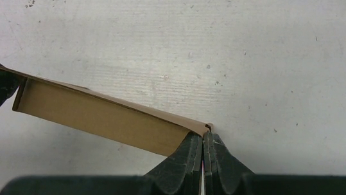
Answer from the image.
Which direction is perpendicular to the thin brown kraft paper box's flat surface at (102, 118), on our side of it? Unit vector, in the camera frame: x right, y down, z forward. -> [-0.21, 0.05, -0.98]
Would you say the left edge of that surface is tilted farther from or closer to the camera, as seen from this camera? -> Farther.
